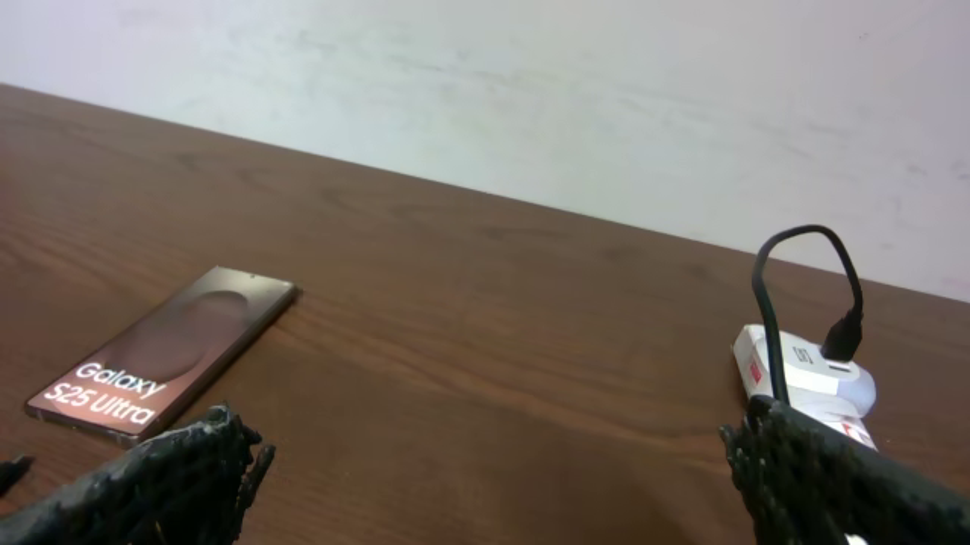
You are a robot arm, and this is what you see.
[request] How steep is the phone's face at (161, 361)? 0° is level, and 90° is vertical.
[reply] 1 degree.
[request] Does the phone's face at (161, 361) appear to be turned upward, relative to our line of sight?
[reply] Yes.
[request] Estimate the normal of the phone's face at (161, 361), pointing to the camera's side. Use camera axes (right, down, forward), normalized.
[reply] (0.11, -0.84, -0.52)
